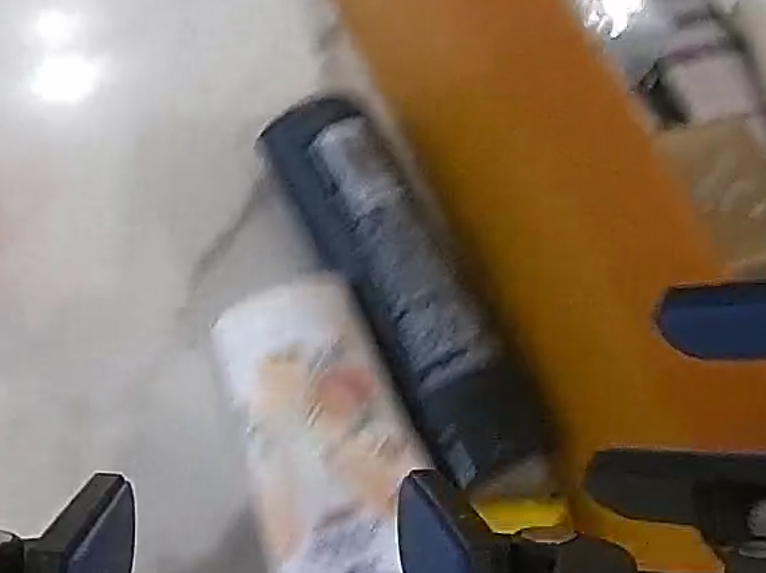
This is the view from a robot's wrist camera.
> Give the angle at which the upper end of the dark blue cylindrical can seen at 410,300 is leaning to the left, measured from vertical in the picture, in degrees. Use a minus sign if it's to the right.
29
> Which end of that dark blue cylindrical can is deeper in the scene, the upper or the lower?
The upper end.
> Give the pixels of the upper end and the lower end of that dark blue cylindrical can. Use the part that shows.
300,104 and 516,498
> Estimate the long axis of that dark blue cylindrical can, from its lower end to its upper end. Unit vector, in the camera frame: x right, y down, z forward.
(-0.46, -0.84, 0.29)
